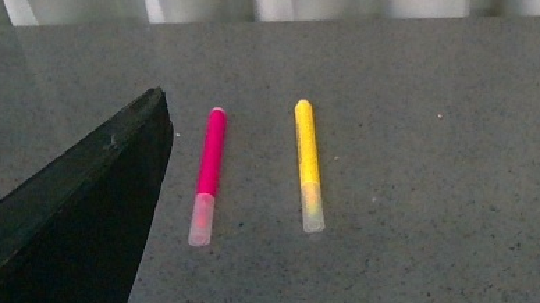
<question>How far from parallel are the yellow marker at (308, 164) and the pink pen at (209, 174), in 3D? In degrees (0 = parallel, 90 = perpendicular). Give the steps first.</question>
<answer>Ends: lower (314, 231); upper (302, 100)
Axis, upper to lower (right, down, forward): [0.03, 0.76, -0.65]
Other ends: upper (219, 107); lower (197, 245)
Other axis, lower to upper: [0.03, -0.77, 0.64]
Result: 4°</answer>
